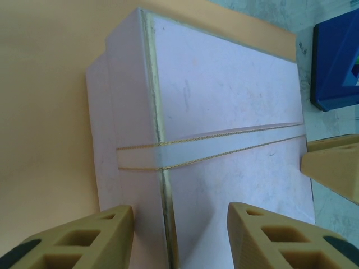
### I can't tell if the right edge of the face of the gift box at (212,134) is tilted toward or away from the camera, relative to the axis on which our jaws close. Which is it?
Away.

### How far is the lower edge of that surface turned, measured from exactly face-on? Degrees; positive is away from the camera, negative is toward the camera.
-4

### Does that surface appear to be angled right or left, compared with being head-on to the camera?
Right.

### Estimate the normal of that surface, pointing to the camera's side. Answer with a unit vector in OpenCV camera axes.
[0.65, -0.05, -0.76]

